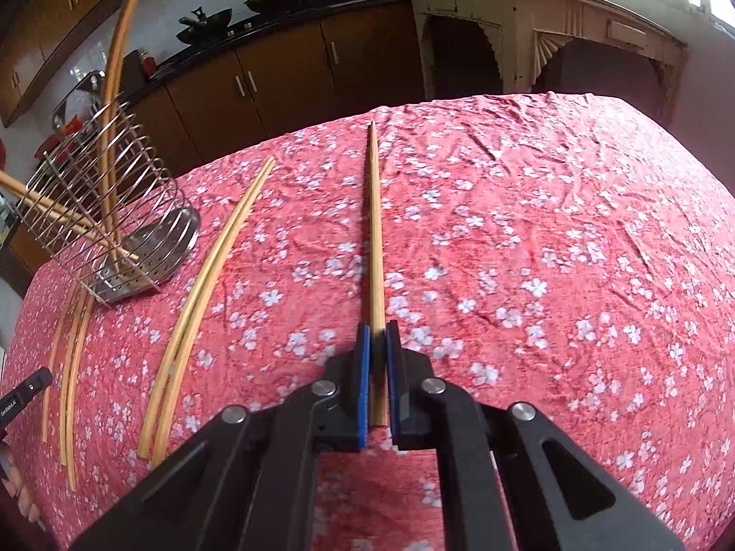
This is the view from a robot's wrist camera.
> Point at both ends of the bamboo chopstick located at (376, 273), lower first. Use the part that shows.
(379, 426) and (373, 121)
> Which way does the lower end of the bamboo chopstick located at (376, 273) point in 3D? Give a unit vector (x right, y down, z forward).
(0.00, 0.80, -0.60)
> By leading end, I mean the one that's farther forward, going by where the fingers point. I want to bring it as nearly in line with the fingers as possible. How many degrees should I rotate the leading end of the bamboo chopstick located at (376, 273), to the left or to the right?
turn it 1° right
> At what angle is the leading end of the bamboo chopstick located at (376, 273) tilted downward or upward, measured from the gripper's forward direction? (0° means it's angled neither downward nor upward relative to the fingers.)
35° up
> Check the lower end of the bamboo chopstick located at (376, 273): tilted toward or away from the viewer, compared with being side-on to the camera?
toward
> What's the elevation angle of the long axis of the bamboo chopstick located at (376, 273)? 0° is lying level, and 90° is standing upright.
1°
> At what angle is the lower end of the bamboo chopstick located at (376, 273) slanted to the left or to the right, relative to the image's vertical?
1° right
